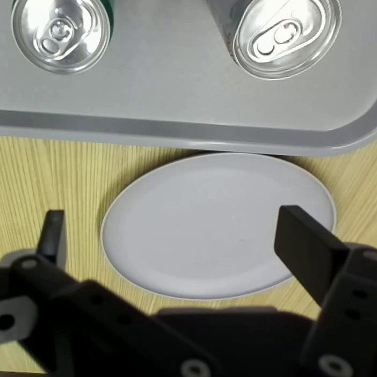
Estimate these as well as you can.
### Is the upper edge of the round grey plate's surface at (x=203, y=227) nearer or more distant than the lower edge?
nearer

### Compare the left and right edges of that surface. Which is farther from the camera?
right

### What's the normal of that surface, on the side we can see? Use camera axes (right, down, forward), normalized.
[0.11, 0.68, -0.72]

